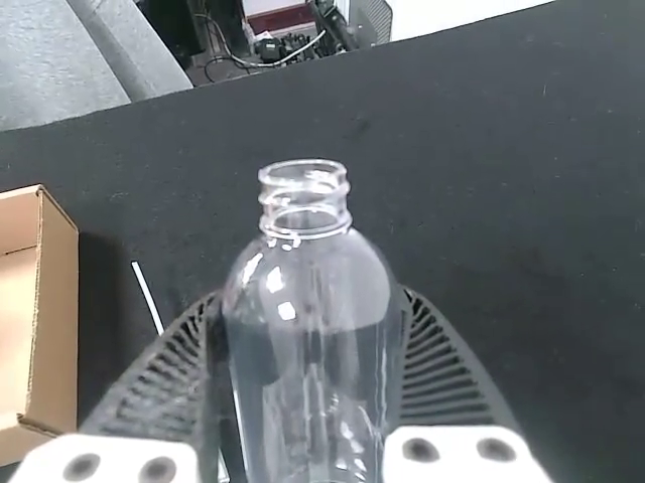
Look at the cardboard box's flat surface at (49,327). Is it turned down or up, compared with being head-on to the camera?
up

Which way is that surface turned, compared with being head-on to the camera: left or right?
right

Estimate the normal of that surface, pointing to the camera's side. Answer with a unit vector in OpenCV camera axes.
[0.95, -0.28, 0.14]

